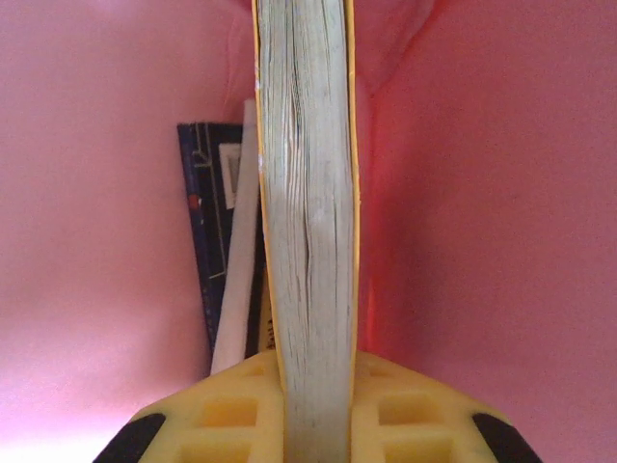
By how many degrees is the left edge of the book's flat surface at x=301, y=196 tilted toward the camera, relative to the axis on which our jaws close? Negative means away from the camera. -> 1
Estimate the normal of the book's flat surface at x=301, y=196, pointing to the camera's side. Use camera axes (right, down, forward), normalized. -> (0.01, 0.05, -1.00)
